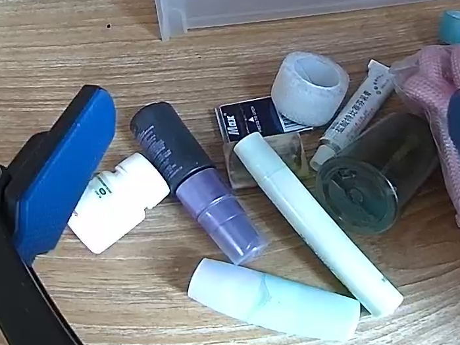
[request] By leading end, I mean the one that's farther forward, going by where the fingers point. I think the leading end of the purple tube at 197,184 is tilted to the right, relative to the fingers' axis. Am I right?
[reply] nope
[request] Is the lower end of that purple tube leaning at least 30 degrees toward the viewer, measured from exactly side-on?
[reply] nope
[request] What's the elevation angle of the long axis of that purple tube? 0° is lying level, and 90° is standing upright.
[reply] 8 degrees
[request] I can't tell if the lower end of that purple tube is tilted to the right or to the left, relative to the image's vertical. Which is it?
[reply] right
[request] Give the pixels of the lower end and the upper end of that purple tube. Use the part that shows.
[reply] 253,258 and 146,105
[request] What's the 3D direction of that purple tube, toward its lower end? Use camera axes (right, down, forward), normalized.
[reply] x=0.57, y=0.79, z=-0.24
